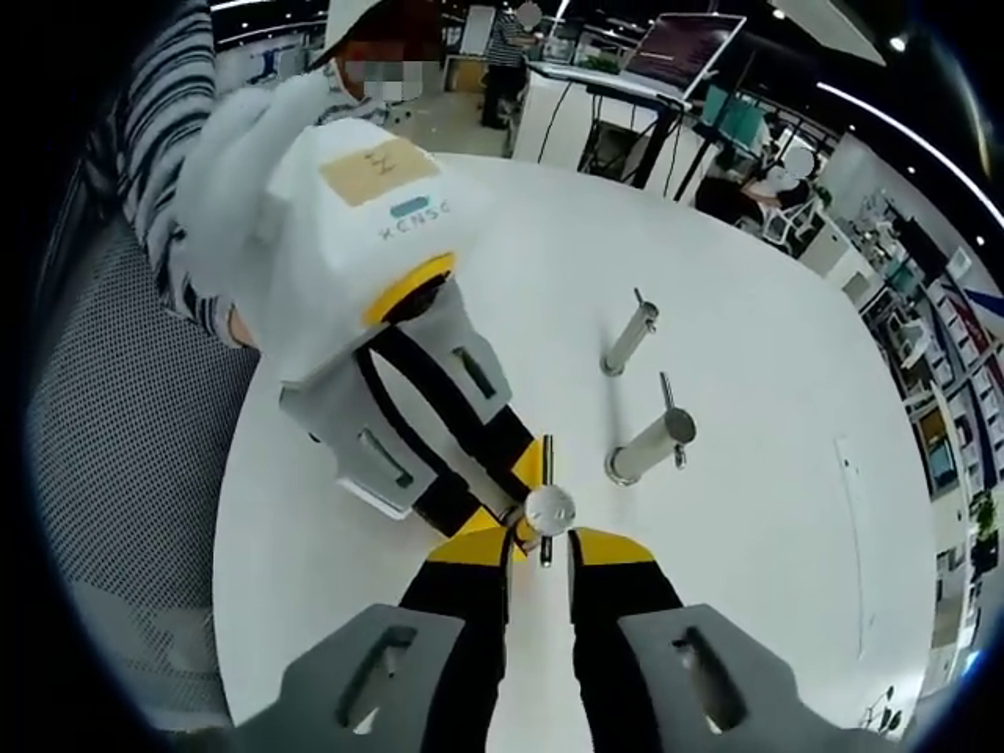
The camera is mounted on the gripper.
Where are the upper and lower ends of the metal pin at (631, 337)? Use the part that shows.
(656, 302) and (606, 373)
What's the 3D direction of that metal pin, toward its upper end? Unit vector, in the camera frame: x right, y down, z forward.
[0.14, -0.53, -0.83]
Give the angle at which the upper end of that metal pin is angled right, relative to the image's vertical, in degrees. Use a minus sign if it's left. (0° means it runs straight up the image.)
35
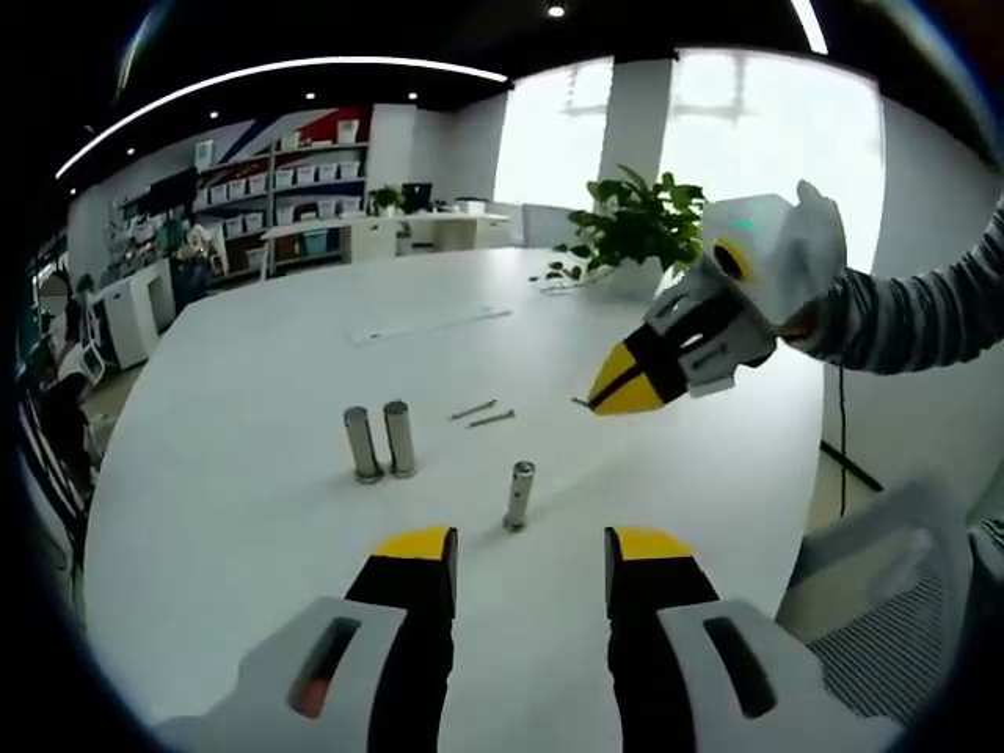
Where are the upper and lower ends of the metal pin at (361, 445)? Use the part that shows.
(353, 406) and (370, 483)
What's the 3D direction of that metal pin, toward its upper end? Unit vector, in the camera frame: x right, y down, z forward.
[0.09, -0.88, -0.47]
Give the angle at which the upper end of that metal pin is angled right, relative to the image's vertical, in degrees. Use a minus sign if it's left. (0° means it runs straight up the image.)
-13
